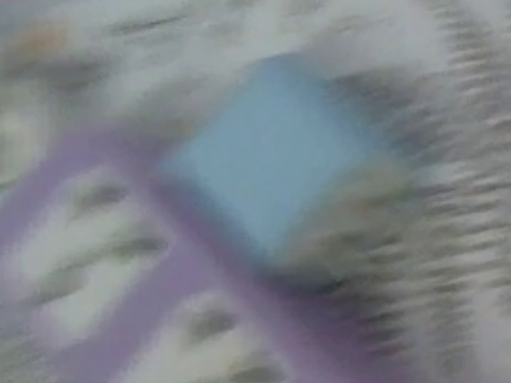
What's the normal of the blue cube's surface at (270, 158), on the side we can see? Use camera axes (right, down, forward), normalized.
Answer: (-0.62, -0.30, -0.72)
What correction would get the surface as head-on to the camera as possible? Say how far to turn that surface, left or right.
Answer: Turn it 40 deg right
